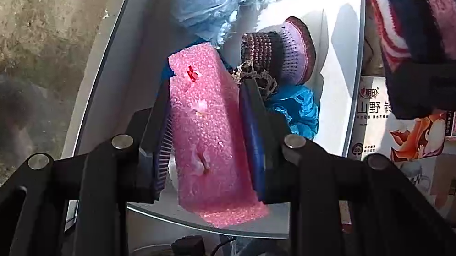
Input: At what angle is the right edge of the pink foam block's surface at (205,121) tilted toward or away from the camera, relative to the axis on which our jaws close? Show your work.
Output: Normal (right, down, forward): [-0.15, -0.47, -0.87]
Line between the fingertips: [1.00, -0.01, 0.09]
Result: 12 degrees toward.
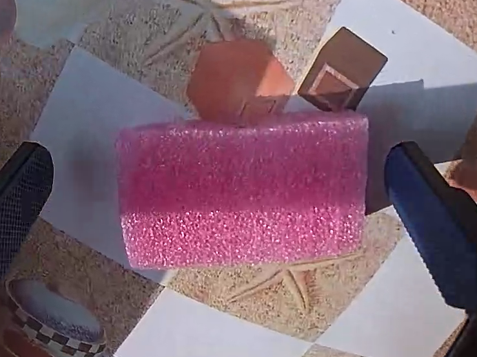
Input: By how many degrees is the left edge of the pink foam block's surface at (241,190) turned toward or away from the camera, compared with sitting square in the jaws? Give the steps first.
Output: Normal (right, down, forward): [0.01, 0.33, -0.94]
Line between the fingertips: [1.00, -0.01, 0.07]
Result: 3 degrees away.
